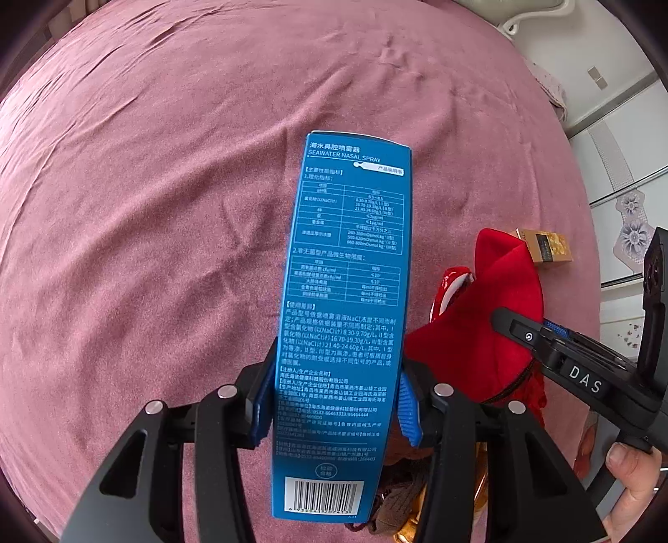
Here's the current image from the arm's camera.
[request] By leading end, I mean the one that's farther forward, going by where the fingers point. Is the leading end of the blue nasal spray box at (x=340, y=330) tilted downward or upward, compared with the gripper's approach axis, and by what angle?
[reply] 69° upward
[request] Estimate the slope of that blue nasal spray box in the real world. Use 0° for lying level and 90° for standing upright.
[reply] 6°
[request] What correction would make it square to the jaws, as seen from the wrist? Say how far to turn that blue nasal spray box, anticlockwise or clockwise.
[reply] turn it 4° anticlockwise
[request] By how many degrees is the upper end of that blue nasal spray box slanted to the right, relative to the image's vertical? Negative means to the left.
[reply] 4
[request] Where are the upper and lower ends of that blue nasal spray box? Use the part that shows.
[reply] (x=353, y=133) and (x=323, y=523)
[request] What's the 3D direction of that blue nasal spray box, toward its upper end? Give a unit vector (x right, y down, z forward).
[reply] (0.07, -0.99, 0.13)
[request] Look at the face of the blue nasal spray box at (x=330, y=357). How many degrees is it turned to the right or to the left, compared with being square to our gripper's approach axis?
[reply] 5° to the right
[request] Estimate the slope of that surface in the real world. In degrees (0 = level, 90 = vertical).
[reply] 11°
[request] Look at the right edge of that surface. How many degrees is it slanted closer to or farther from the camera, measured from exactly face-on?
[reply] 4° farther from the camera
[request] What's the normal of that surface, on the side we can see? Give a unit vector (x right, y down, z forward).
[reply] (0.08, -0.13, -0.99)
